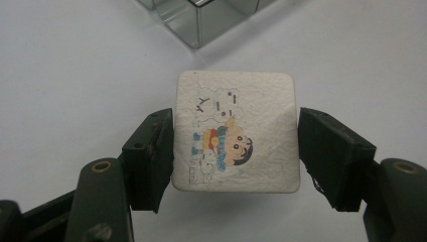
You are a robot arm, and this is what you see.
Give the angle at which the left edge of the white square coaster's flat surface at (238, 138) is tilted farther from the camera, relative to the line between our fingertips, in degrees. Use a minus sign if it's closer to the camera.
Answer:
0
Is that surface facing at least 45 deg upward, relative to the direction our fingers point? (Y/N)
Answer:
N
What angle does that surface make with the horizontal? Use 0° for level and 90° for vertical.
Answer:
11 deg.
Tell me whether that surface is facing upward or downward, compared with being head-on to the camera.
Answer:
Upward.
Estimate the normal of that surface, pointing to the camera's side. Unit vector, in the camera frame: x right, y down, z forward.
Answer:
[-0.01, -0.26, -0.97]
